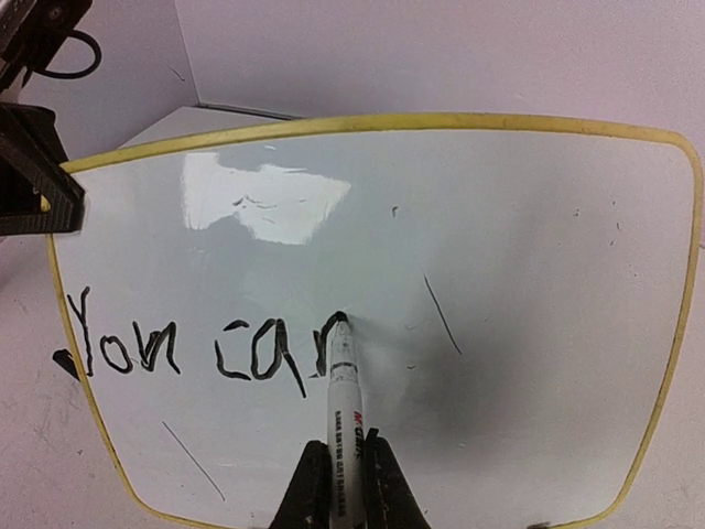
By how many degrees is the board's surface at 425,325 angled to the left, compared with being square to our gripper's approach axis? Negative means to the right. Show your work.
Normal (right, down, forward): [-0.08, 0.23, -0.97]
Fingers: [-0.02, -0.44, 0.90]
Result: 6

